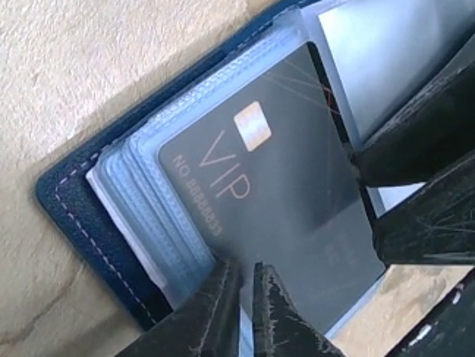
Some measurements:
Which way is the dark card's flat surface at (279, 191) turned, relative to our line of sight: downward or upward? down
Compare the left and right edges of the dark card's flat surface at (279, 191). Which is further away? the right edge
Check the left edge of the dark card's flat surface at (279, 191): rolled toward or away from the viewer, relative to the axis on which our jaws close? toward
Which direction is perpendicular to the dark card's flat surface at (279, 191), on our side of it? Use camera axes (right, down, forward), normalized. (0.57, 0.15, -0.81)
